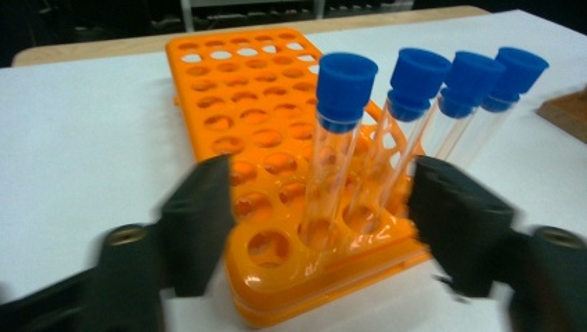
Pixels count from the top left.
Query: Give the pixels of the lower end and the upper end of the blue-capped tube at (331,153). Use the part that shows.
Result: (313,248) and (350,54)
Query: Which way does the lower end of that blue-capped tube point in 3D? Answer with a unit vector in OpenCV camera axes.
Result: [-0.05, 0.70, 0.71]
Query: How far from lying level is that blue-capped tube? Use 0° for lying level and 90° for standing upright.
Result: 89 degrees
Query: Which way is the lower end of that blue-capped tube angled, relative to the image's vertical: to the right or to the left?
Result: left
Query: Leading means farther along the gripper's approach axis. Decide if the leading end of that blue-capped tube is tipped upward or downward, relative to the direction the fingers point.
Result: down
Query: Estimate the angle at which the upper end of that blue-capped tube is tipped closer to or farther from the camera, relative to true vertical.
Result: closer by 1 degree
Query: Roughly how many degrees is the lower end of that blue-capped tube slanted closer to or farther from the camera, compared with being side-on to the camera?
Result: farther by 48 degrees
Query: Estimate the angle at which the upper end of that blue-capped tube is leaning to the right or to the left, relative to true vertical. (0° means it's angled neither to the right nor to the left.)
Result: left by 1 degree
